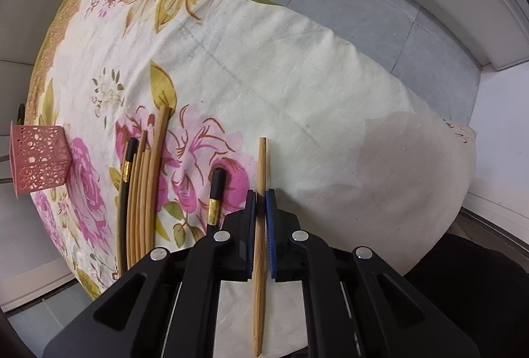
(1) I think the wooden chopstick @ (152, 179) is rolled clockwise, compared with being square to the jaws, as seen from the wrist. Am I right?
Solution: yep
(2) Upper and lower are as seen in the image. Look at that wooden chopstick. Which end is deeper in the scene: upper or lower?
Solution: the lower end
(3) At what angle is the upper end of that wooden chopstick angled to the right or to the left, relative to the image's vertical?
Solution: 6 deg to the right
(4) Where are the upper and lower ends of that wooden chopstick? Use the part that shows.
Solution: (165, 105) and (149, 253)
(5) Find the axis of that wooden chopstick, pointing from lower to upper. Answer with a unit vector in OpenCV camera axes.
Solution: (0.25, -0.94, -0.25)
